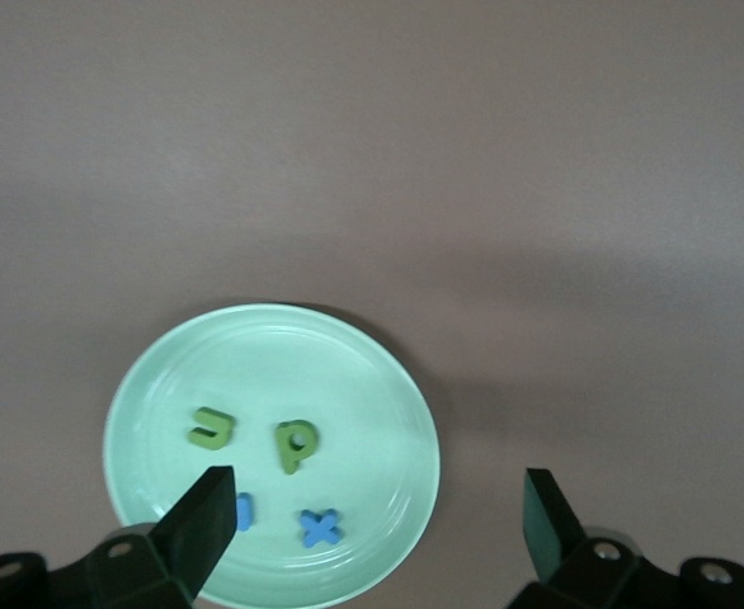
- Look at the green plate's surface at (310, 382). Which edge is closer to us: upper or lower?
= Upper.
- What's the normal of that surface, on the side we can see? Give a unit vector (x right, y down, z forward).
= [-0.05, 0.17, -0.98]
